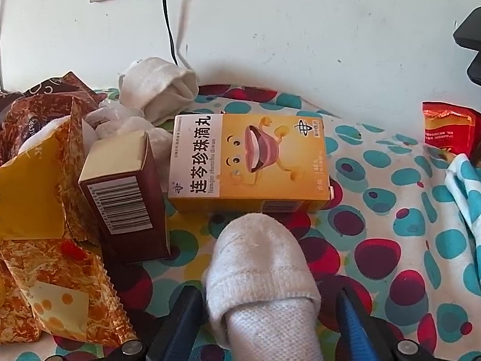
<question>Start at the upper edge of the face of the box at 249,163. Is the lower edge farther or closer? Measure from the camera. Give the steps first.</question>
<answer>Normal (right, down, forward): x=0.01, y=-0.33, z=-0.94
Result: closer</answer>
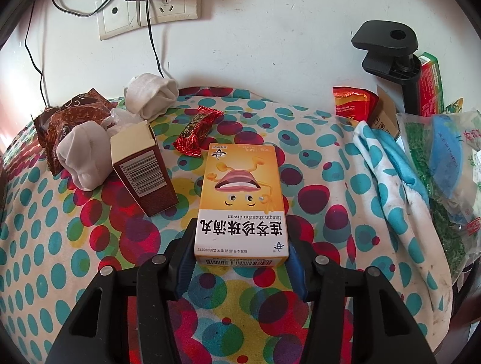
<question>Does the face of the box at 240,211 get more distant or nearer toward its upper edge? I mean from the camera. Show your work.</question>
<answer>Normal (right, down, forward): x=0.01, y=-0.61, z=-0.80
Result: more distant</answer>
